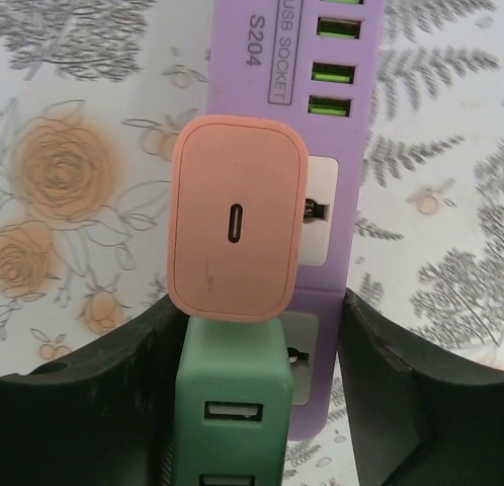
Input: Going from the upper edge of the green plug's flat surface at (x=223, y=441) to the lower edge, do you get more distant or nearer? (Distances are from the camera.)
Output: more distant
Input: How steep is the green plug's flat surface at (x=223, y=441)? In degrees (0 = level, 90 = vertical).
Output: 4 degrees
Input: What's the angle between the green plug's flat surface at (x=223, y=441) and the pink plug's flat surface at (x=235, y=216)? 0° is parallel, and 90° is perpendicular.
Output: 4 degrees
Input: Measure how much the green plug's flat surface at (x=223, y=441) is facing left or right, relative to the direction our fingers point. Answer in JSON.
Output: {"direction": "right", "degrees": 3}
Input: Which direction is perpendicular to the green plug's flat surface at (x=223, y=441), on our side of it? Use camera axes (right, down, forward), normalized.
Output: [0.00, 0.12, -0.99]
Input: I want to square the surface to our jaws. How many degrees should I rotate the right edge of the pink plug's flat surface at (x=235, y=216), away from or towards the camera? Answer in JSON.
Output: {"turn": "towards", "degrees": 3}
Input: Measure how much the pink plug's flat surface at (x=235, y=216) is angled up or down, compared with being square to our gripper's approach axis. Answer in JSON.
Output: {"direction": "up", "degrees": 39}
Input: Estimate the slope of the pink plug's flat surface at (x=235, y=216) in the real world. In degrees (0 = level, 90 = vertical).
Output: 1 degree
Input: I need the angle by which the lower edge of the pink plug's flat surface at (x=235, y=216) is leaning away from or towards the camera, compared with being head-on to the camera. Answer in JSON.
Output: {"direction": "away", "degrees": 7}
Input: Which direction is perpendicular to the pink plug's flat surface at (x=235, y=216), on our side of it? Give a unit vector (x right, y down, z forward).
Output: [0.01, 0.19, -0.98]
